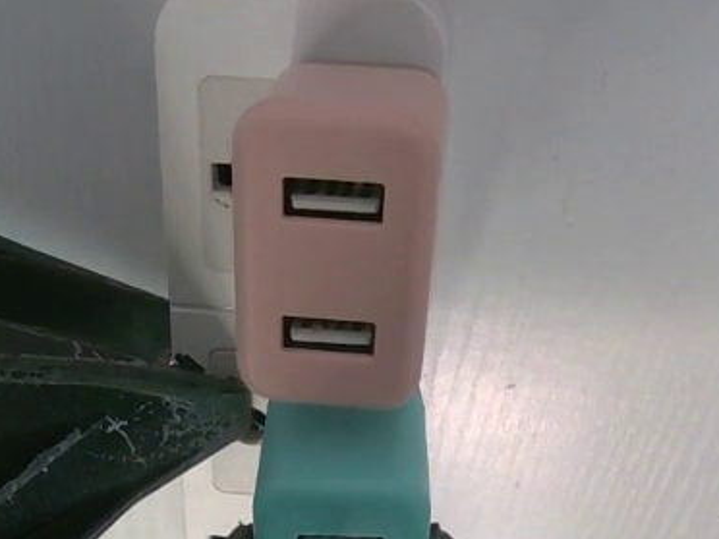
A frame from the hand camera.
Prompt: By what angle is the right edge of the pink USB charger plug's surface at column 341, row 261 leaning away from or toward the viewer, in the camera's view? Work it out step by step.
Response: Normal (right, down, forward): [-0.09, 0.29, -0.95]
Result: toward the viewer by 6 degrees

